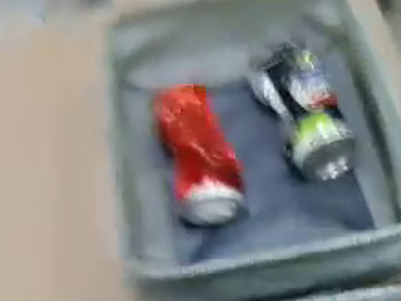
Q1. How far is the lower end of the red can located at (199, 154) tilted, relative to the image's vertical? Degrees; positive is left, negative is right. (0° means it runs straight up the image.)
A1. -19

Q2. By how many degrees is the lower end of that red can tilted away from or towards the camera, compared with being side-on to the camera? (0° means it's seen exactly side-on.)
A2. 36° towards the camera

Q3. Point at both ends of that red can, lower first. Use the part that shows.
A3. (223, 223) and (175, 84)

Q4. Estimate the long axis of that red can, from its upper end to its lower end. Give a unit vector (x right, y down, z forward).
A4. x=0.28, y=0.77, z=-0.58

